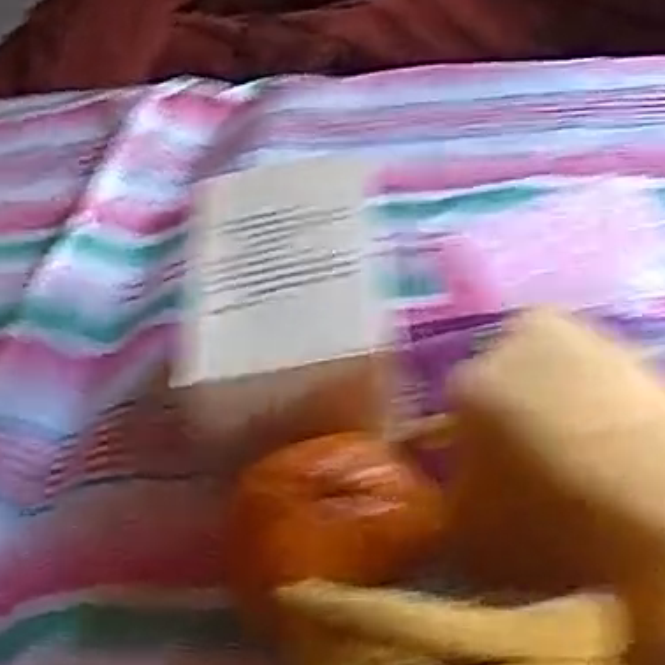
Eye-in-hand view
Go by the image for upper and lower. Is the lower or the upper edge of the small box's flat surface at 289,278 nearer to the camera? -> lower
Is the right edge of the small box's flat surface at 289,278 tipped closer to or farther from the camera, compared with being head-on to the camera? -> closer
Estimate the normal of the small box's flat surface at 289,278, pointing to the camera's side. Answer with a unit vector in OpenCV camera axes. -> x=-0.19, y=-0.76, z=-0.62
